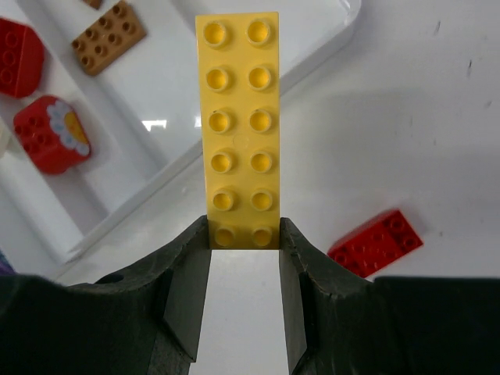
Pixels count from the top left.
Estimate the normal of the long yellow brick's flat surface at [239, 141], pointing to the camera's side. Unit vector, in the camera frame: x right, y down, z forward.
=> [-0.09, 0.25, -0.96]
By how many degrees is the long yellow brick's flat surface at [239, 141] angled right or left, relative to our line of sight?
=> Left by 7 deg
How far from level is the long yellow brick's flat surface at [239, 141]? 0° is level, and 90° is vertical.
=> 10 deg
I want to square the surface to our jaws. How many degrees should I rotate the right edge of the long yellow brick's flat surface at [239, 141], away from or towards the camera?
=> Turn it away from the camera by 4 deg
